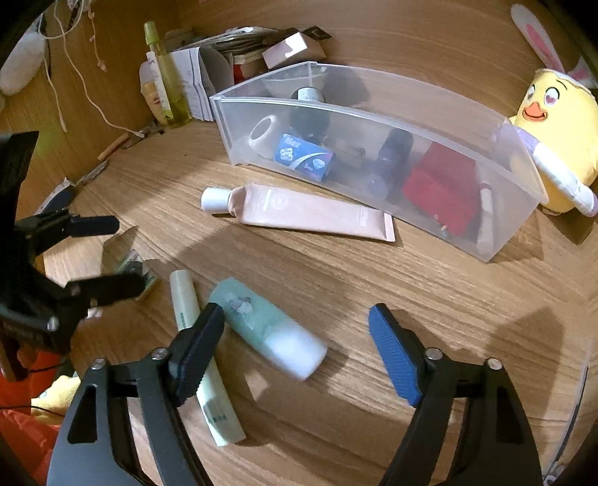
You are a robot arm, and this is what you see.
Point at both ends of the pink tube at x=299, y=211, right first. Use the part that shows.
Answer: x=397, y=228 and x=201, y=199
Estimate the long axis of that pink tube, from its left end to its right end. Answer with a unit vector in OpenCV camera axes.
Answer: (0.98, 0.16, -0.13)
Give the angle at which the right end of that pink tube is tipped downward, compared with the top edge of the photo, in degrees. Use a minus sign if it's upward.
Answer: 8
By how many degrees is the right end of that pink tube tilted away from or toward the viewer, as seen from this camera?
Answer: Toward the viewer by 11 degrees
